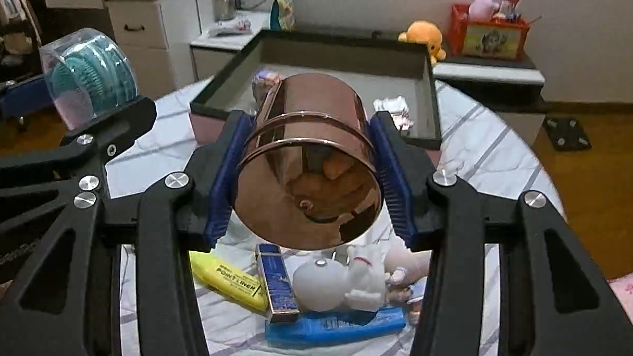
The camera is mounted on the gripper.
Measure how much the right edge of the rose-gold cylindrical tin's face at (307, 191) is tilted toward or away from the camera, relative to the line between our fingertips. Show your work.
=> Normal (right, down, forward): [0.00, 0.53, -0.85]
Line between the fingertips: [1.00, 0.00, 0.03]
Result: 1° toward the camera.
